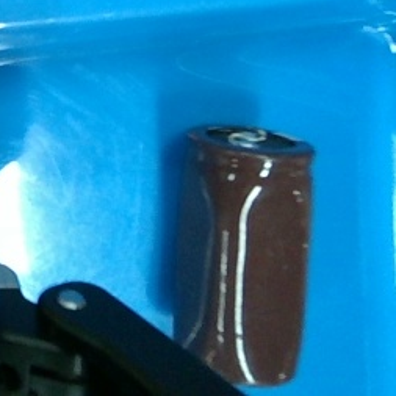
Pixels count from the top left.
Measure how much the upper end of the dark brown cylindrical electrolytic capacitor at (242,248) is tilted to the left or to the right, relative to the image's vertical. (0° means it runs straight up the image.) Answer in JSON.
{"direction": "right", "degrees": 3}
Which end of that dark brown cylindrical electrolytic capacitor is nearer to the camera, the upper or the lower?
the upper end
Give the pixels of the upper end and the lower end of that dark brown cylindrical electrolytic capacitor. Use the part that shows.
(248,127) and (236,383)
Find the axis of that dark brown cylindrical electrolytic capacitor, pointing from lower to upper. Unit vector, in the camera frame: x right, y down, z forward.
[0.09, -0.95, -0.30]
